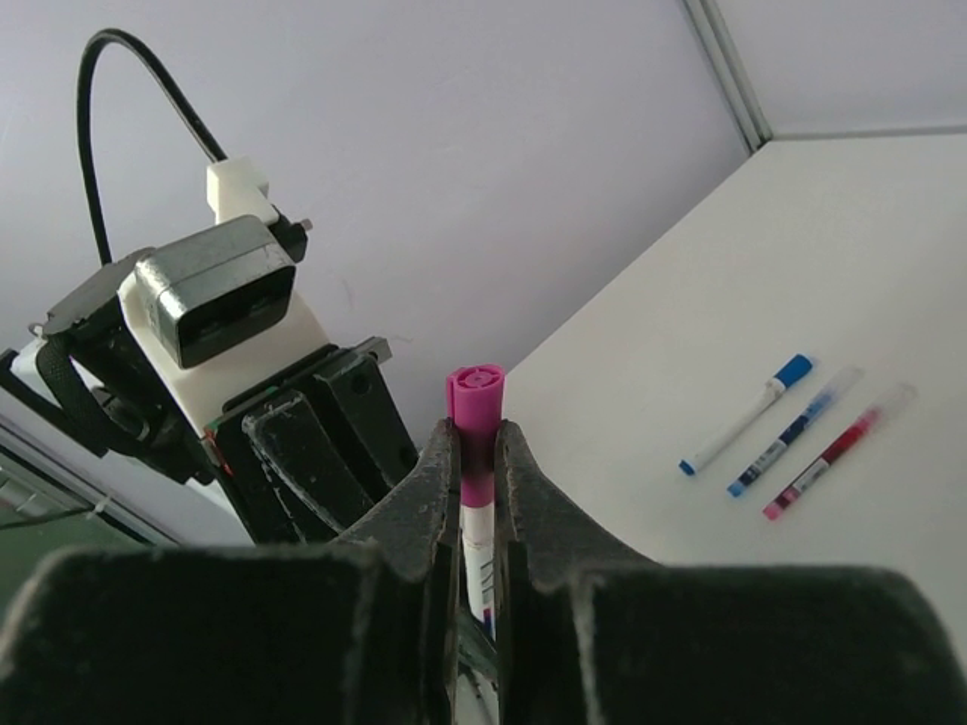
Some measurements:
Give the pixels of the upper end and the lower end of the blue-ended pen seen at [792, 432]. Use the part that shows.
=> [856, 366] and [732, 494]
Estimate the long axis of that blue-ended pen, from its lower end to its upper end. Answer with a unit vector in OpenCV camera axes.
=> x=0.74, y=-0.66, z=0.14
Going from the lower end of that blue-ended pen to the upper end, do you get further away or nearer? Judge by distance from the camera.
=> Further away
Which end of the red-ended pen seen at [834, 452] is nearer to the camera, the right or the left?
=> The left end
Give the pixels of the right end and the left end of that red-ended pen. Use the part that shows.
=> [909, 384] and [765, 516]
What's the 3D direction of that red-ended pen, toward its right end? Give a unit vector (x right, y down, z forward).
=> x=0.77, y=-0.63, z=0.08
